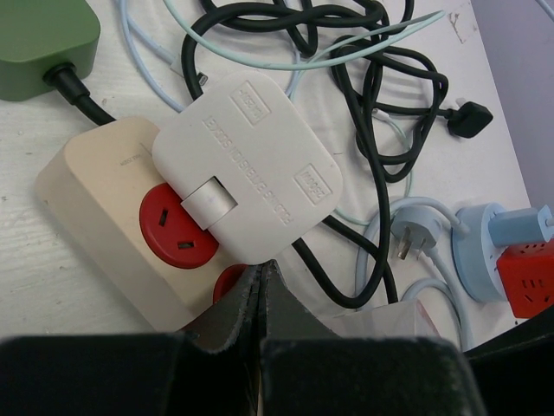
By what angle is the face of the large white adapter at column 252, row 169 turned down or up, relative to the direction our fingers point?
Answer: 39 degrees up
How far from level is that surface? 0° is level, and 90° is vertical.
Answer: 42 degrees
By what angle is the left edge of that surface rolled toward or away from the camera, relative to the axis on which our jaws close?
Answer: 1 degree away
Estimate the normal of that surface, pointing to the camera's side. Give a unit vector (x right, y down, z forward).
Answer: (-0.01, 0.16, -0.99)
